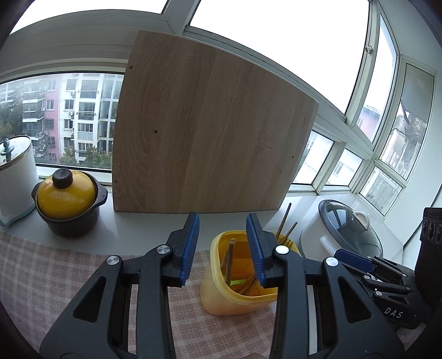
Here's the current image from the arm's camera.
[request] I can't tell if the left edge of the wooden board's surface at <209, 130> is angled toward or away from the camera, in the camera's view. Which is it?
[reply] Toward the camera
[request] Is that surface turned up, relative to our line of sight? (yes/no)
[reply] No
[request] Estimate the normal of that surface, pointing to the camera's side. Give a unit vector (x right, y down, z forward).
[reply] (0.39, 0.46, -0.79)
